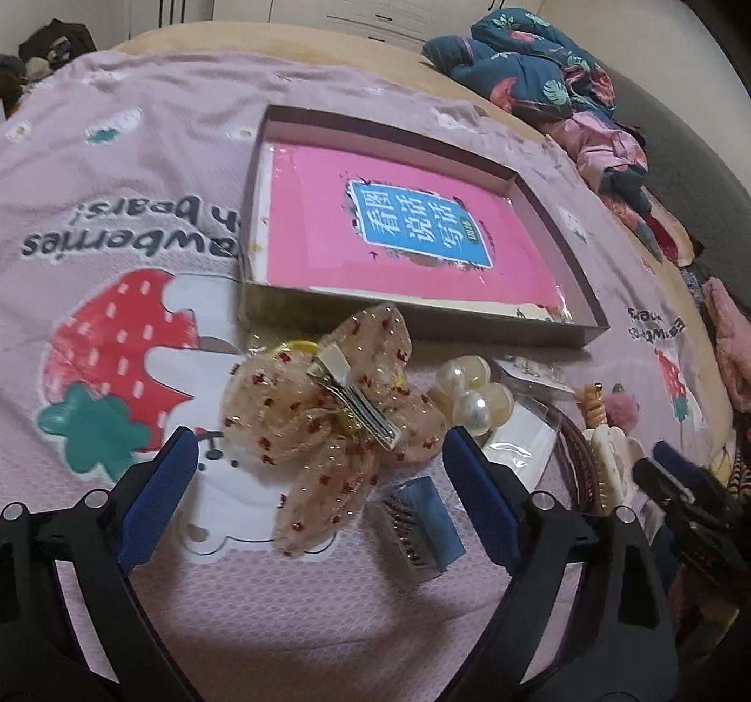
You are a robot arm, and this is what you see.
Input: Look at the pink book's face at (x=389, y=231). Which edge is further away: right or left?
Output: Right
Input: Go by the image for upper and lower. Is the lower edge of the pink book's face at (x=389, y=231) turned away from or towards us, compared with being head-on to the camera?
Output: Towards
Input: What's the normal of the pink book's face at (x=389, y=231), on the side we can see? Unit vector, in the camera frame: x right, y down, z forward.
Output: [0.36, -0.45, -0.82]
